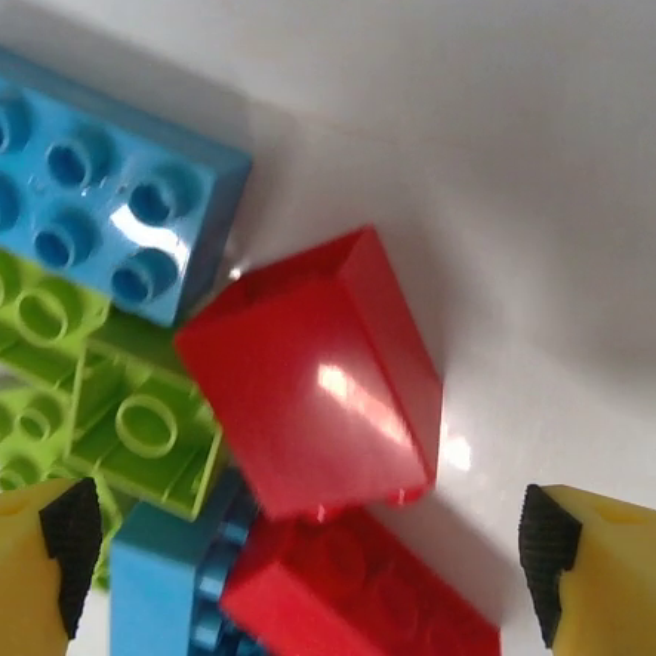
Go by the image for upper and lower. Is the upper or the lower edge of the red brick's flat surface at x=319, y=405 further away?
lower

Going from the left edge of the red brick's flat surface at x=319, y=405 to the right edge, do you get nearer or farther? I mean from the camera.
nearer

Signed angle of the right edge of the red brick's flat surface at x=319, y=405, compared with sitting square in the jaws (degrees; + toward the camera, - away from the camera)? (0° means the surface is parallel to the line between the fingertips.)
14

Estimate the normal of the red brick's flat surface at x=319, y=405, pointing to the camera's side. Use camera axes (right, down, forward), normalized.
[-0.21, 0.39, -0.90]

